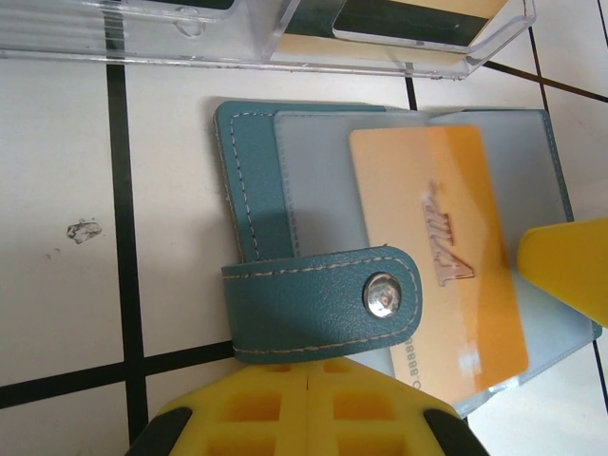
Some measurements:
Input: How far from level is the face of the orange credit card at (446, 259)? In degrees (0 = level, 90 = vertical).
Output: 5°
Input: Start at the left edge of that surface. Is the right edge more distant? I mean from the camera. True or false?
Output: true
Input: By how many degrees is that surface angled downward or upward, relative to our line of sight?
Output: 6° up
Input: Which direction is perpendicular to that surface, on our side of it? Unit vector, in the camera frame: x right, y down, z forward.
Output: [0.42, -0.14, -0.90]
